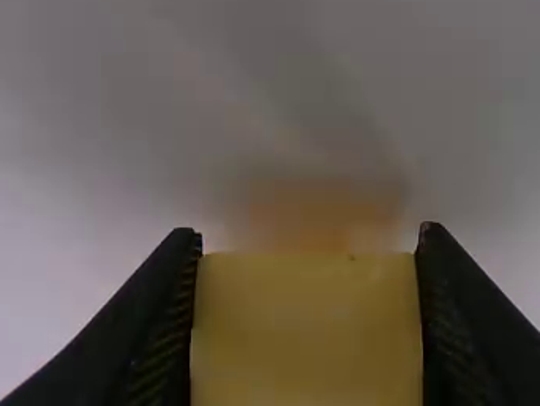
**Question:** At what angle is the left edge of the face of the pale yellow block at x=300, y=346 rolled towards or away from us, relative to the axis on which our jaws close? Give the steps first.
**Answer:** Normal (right, down, forward): (-0.05, -0.19, -0.98)
Line between the fingertips: (1.00, 0.00, -0.06)
Result: 1 degree towards us

